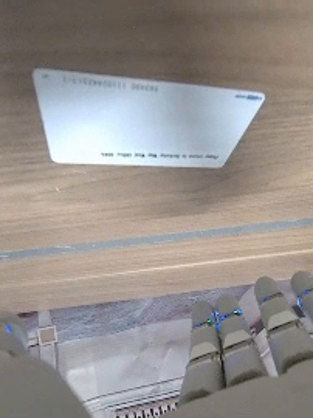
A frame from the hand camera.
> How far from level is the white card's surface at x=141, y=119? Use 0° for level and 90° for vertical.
0 degrees
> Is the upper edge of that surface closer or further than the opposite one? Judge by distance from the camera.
closer
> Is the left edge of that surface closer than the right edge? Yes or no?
yes
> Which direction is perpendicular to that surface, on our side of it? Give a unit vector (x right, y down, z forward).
[0.10, 0.92, -0.37]
